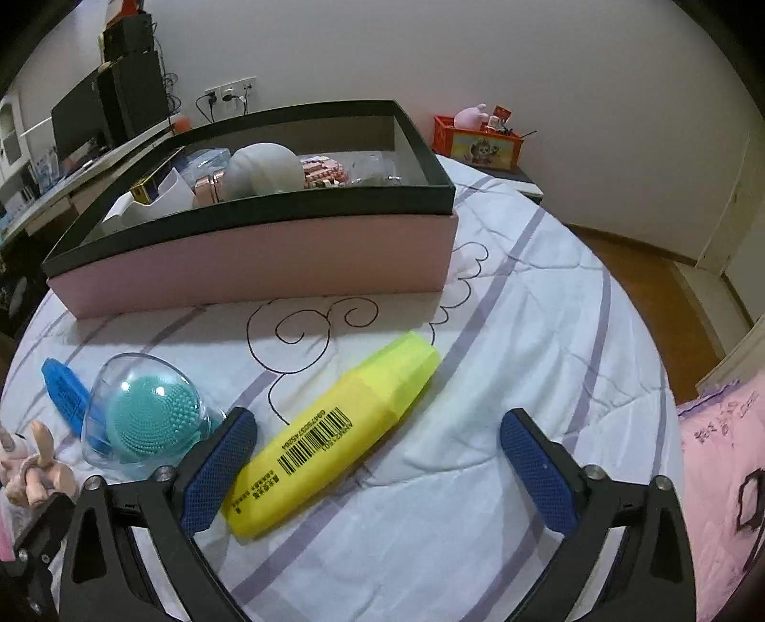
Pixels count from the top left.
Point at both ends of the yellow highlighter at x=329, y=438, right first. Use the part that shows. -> x=430, y=344 and x=225, y=523
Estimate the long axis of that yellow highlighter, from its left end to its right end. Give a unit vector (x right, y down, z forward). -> x=0.71, y=-0.58, z=0.40
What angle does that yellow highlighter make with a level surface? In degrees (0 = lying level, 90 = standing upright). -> 4 degrees
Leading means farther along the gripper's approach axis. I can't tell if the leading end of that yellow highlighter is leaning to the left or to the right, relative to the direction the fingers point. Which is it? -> Right
